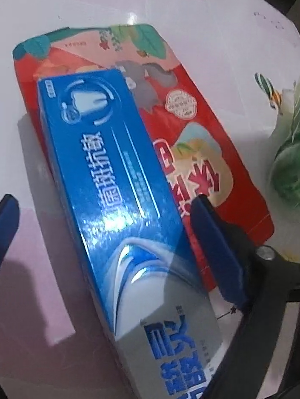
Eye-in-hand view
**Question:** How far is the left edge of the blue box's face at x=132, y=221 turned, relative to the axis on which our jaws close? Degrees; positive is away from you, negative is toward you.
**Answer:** -10

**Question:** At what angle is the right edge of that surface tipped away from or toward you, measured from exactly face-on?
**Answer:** 17° away

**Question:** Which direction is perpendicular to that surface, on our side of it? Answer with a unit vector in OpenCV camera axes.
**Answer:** x=0.35, y=-0.21, z=-0.91

